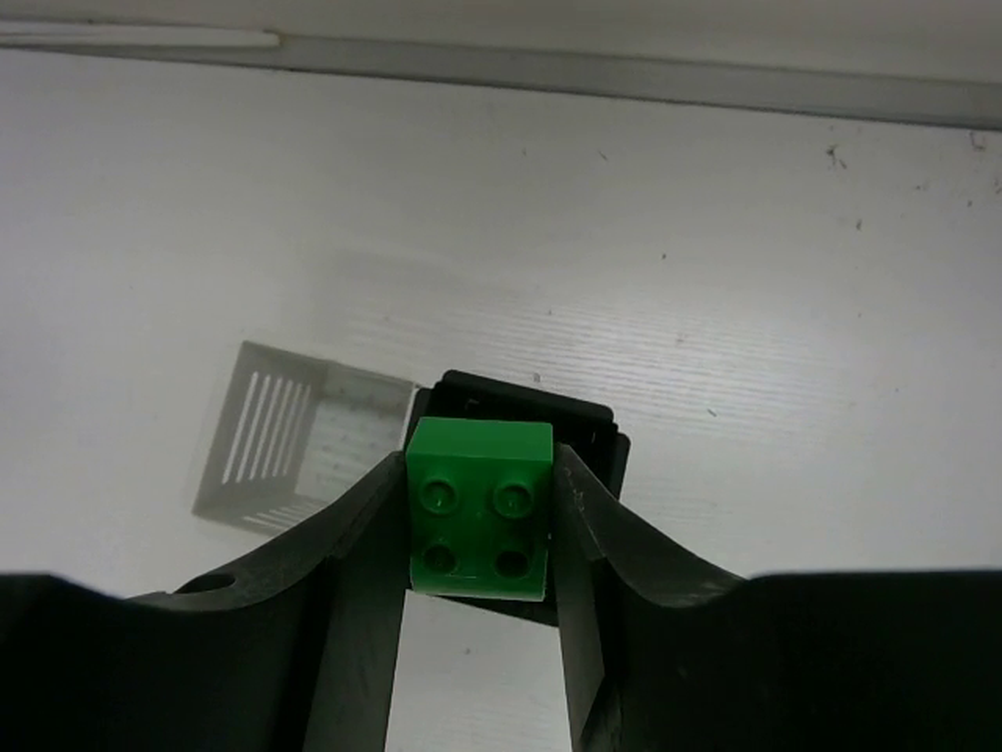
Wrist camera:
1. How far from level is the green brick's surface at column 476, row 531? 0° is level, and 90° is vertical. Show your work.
Normal (right, down, forward): (-0.01, 0.24, -0.97)
Up: (-0.06, -0.11, -0.99)
Result: 20 degrees
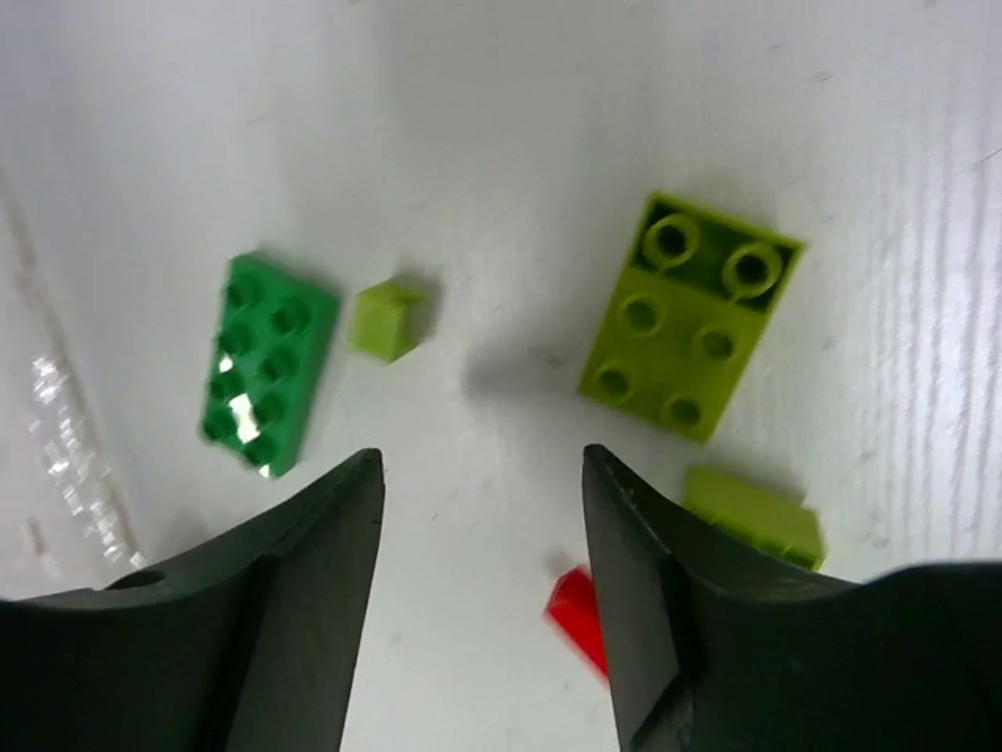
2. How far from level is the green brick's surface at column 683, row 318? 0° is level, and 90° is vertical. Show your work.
Normal (right, down, forward): (-0.36, 0.30, -0.89)
Up: (-0.33, 0.33, -0.88)
Result: 2 degrees
